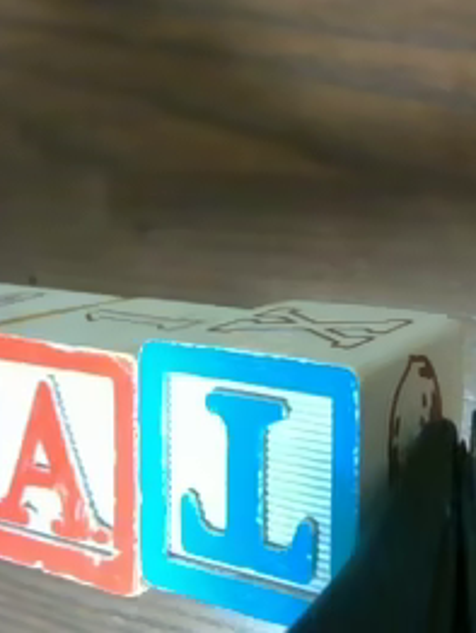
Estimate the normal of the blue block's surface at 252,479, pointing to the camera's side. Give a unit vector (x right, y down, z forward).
[-0.59, 0.12, -0.80]
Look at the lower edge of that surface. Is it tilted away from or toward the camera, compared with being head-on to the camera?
away
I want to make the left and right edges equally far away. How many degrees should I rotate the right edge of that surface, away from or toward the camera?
turn it away from the camera by 37 deg
